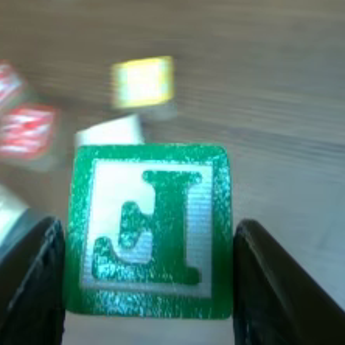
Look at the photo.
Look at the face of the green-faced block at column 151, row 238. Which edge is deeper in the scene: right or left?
Left.

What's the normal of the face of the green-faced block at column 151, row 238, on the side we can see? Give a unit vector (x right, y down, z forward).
(-0.10, -0.16, -0.98)

